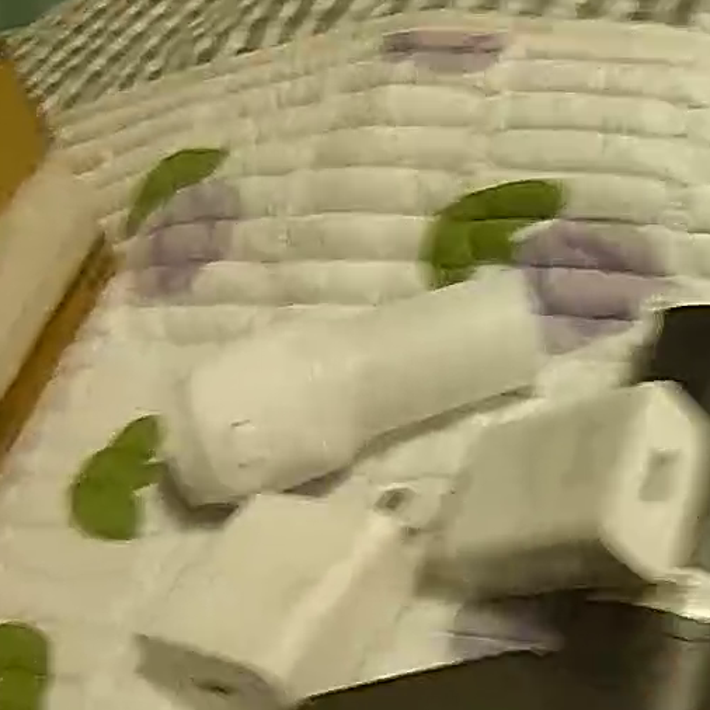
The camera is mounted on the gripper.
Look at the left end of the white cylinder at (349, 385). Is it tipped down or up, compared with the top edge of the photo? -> Down
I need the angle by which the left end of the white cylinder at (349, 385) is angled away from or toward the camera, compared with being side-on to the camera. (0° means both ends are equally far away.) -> Toward by 4 degrees
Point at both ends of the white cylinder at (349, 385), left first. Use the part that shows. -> (166, 461) and (539, 322)
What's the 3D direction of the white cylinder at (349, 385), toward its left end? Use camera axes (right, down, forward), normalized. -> (-0.95, 0.31, -0.08)
